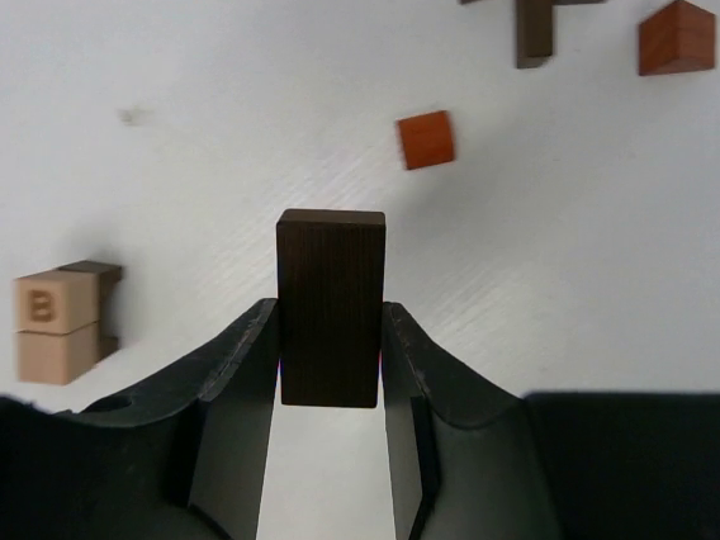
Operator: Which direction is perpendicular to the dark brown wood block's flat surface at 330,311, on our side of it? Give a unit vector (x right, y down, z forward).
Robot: x=-0.04, y=0.35, z=-0.94
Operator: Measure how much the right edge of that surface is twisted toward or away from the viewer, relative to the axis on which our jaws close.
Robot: 3 deg toward
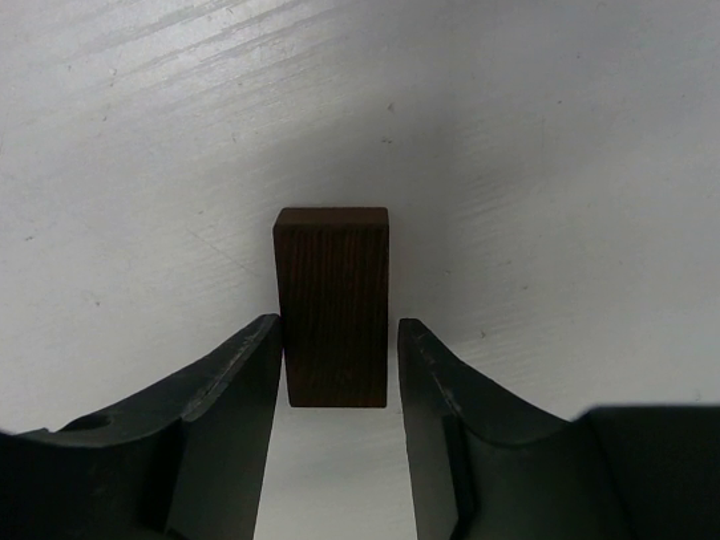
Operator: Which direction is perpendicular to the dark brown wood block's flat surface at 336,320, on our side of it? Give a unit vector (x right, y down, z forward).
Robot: x=-0.06, y=0.44, z=-0.90
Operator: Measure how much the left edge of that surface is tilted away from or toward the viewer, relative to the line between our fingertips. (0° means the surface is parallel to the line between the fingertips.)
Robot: 3 deg away
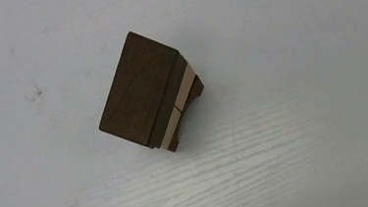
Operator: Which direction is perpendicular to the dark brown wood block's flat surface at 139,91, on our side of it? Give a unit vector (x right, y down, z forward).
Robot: x=-0.18, y=-0.24, z=-0.96
